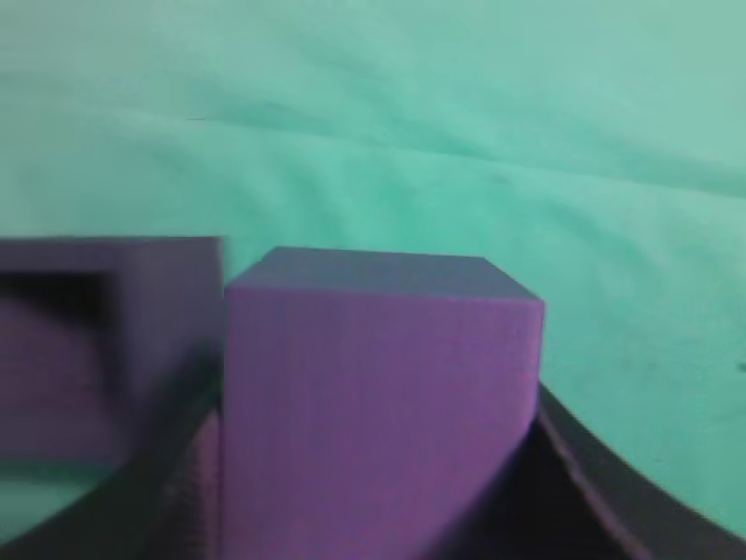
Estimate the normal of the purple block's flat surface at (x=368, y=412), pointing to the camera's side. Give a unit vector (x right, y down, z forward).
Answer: [0.01, 0.16, -0.99]
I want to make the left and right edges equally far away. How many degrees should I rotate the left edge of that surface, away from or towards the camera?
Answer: 0 deg.
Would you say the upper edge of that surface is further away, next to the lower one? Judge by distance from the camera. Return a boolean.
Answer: False
